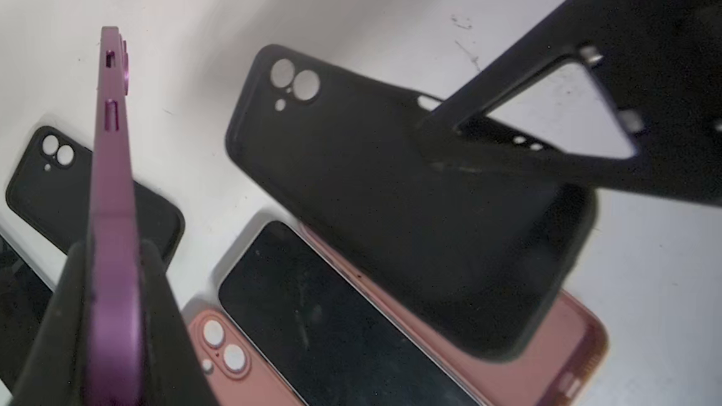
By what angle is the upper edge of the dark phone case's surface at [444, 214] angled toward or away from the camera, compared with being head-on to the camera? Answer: away from the camera by 11 degrees
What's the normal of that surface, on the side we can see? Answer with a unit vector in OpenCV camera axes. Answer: x=0.01, y=-0.20, z=-0.98
